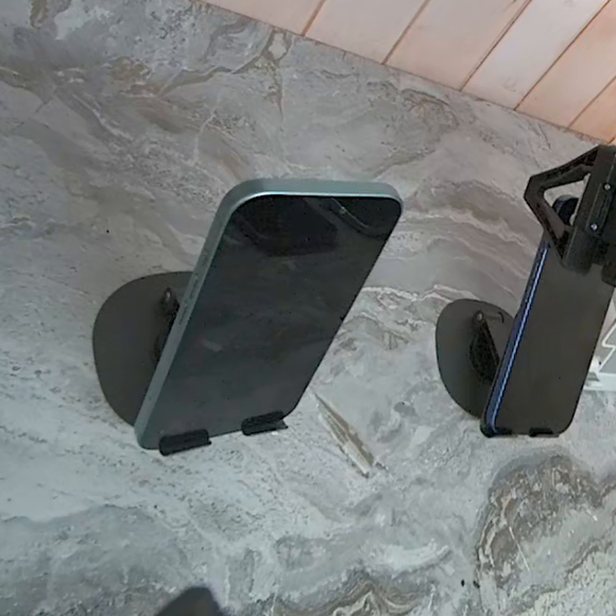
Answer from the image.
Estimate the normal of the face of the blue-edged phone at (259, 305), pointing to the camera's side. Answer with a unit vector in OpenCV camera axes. x=0.36, y=0.76, z=-0.54
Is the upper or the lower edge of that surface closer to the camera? Upper.
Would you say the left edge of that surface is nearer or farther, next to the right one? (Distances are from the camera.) Nearer.
